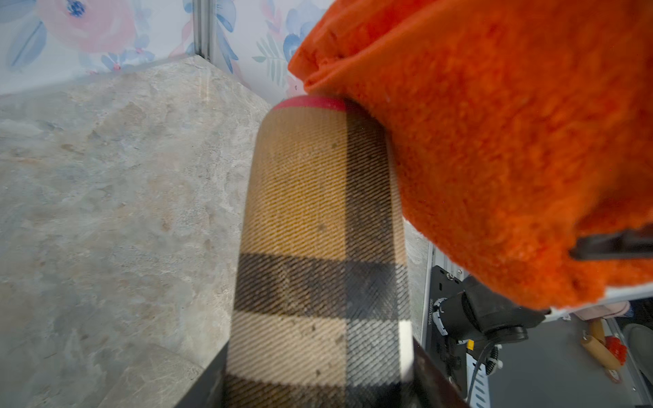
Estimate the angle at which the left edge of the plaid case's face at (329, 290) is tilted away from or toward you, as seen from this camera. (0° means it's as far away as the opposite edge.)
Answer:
9 degrees toward me.
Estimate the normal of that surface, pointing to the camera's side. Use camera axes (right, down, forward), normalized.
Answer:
[0.14, -0.24, -0.96]
